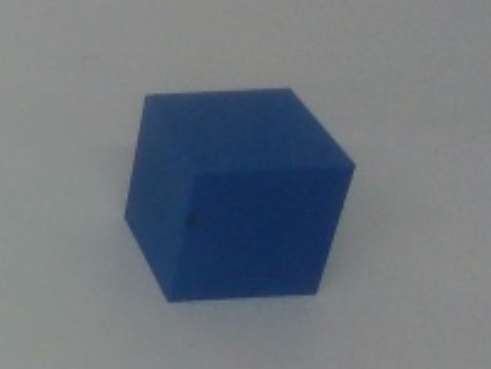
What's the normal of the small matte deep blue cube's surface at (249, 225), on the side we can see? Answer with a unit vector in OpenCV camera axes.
(0.31, 0.58, -0.76)

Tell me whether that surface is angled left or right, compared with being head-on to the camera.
Right

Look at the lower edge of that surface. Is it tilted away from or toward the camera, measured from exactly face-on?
Away

